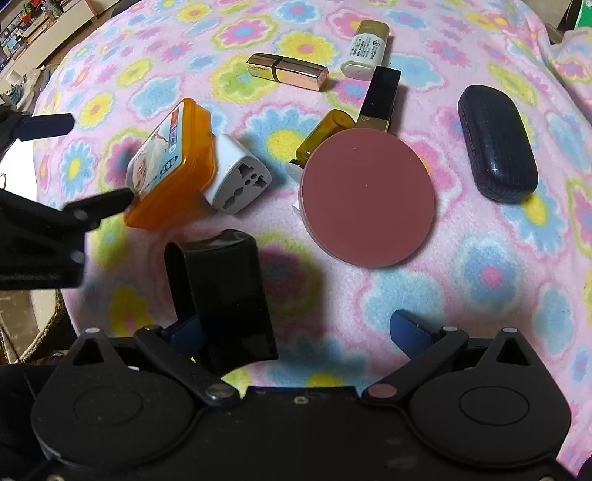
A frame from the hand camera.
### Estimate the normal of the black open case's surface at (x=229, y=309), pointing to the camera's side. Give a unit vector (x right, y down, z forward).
x=0.26, y=0.10, z=-0.96

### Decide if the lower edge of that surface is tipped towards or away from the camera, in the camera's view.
Away.

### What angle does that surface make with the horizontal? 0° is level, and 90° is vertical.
32°.

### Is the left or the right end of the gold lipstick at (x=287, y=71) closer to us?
Right.

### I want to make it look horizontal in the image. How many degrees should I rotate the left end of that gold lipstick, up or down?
Turn it down by 15°.

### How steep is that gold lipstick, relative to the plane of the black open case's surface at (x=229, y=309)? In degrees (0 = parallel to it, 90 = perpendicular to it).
30°.

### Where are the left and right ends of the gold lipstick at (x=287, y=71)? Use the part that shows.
(x=246, y=62) and (x=327, y=83)

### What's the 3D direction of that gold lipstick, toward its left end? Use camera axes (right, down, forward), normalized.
x=-0.84, y=-0.48, z=0.24

